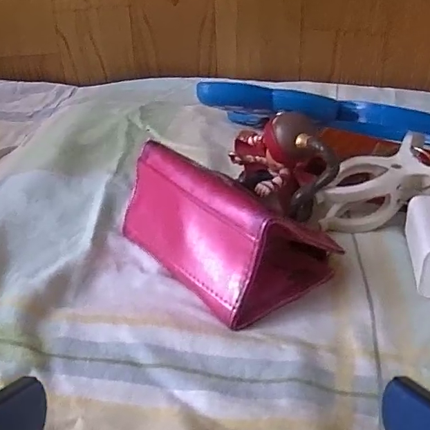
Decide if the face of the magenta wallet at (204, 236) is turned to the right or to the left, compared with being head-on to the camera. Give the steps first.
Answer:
Normal (right, down, forward): x=-0.75, y=-0.04, z=-0.67
Result: To the left
